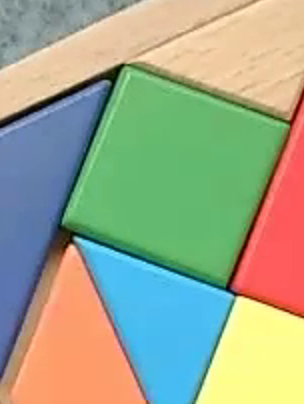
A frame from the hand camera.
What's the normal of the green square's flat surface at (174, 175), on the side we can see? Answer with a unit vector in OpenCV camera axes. (0.10, -0.18, -0.98)
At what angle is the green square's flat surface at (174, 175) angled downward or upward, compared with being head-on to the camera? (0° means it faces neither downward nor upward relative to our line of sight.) 12 degrees upward
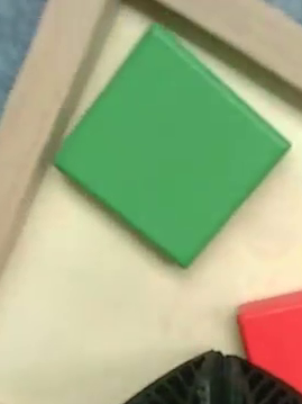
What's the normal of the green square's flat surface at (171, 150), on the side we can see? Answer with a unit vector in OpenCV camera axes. (-0.22, 0.13, -0.97)
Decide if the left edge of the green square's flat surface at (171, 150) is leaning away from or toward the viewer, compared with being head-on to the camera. away from the viewer
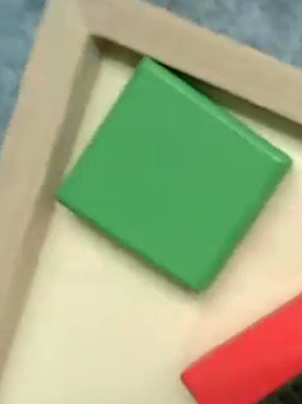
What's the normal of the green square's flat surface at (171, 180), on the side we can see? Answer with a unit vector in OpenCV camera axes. (-0.36, 0.06, -0.93)
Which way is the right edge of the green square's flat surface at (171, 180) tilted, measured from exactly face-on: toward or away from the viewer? toward the viewer
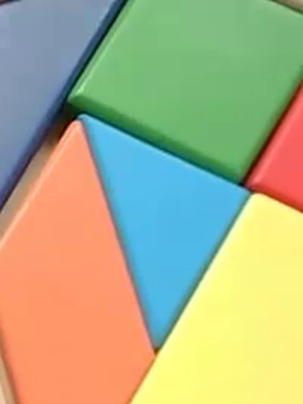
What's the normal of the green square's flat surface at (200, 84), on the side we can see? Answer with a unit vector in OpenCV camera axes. (0.27, -0.35, -0.89)
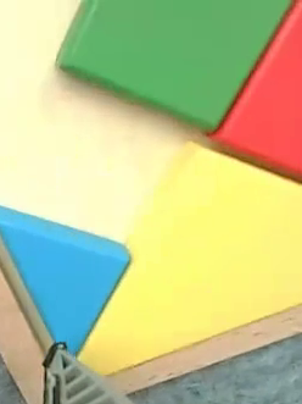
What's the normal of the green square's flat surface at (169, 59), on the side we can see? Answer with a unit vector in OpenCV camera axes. (0.30, 0.34, -0.89)
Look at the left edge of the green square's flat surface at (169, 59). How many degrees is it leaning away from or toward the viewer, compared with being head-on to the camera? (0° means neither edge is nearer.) 19 degrees toward the viewer
